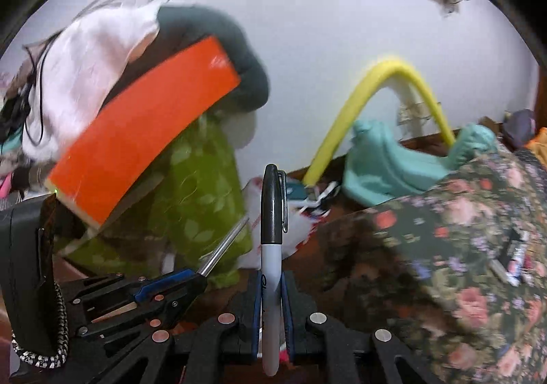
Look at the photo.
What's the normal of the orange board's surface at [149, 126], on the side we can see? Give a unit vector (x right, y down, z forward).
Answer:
x=0.75, y=0.21, z=-0.62
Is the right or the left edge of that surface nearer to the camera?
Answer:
left
